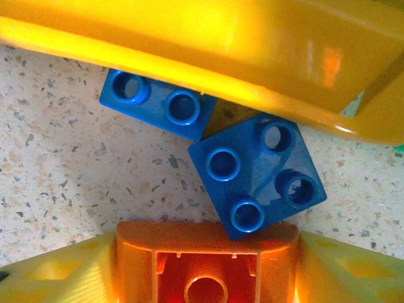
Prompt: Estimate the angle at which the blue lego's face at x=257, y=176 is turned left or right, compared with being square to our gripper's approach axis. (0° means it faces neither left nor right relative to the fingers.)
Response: left by 4 degrees

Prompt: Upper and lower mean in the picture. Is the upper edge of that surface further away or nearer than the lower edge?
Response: nearer

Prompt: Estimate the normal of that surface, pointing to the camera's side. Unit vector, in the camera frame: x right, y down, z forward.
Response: [-0.07, 0.13, -0.99]

